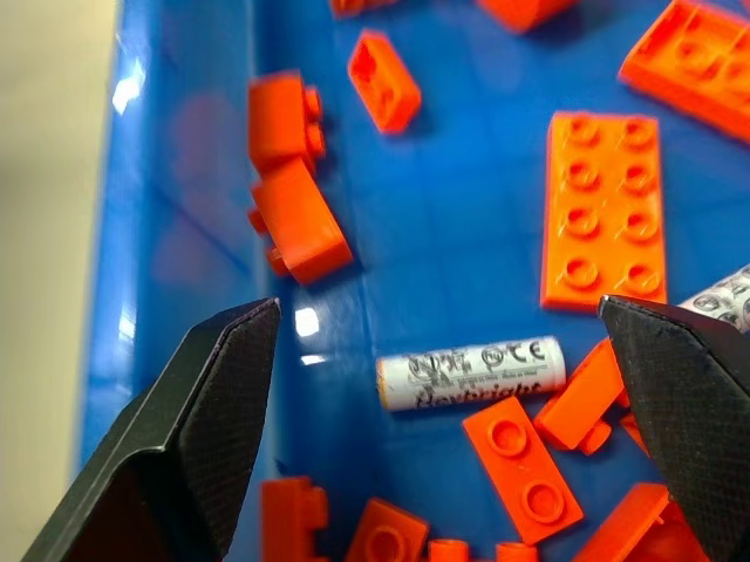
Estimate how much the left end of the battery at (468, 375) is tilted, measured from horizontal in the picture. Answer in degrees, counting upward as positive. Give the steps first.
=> Ends: left (378, 390); right (563, 360)
Result: -9
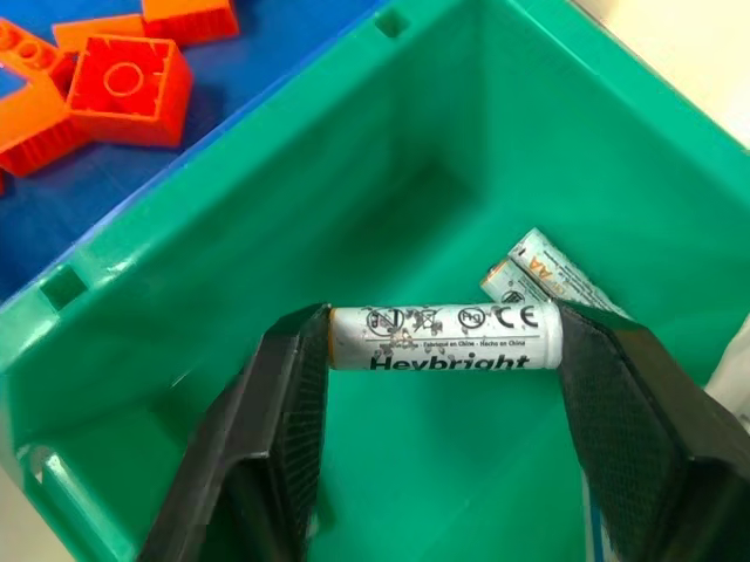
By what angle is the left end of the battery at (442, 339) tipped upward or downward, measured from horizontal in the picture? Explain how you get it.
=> Ends: left (329, 340); right (562, 337)
Result: 1 degree downward
